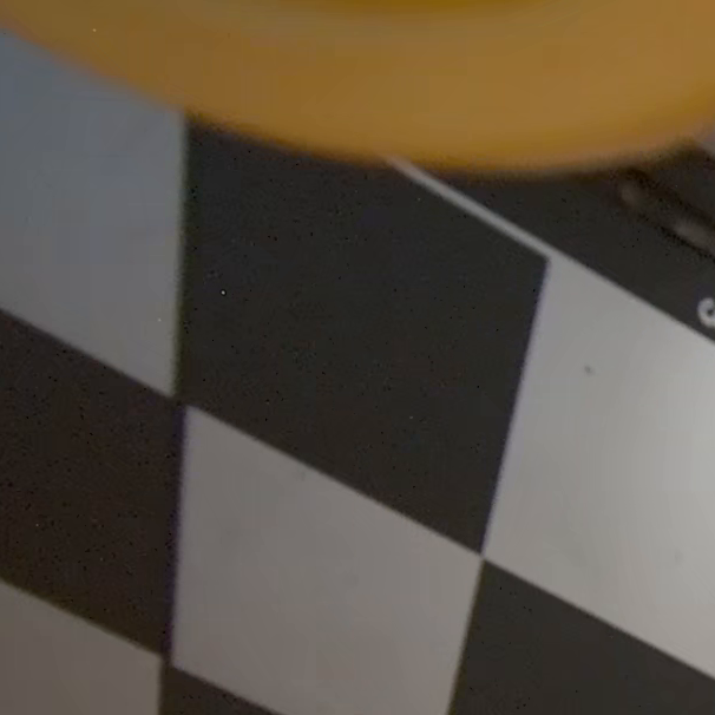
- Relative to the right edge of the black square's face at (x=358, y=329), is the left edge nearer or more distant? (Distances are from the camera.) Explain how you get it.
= Normal (right, down, forward): [-0.64, 0.14, -0.76]
Result: more distant
